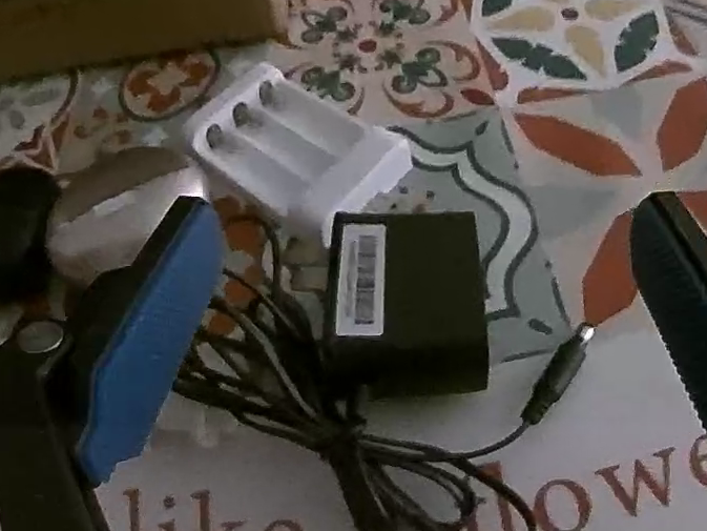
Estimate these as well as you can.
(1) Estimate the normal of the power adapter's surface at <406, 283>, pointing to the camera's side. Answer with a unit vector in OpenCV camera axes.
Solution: x=-0.06, y=-0.60, z=-0.79
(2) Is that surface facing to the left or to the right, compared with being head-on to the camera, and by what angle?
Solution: 0 deg
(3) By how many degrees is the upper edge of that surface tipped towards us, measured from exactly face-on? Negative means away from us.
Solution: -36
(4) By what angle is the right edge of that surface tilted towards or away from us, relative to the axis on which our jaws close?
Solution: 1 deg away
